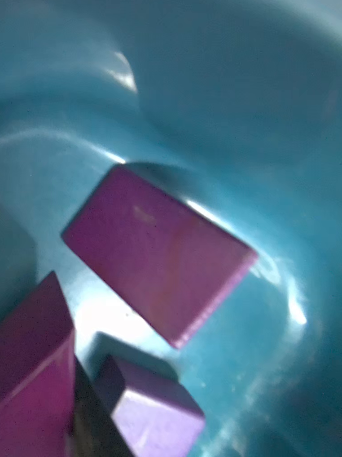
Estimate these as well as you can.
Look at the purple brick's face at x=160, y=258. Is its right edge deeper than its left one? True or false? false
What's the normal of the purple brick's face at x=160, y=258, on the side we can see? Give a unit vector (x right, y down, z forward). [-0.14, -0.08, -0.99]
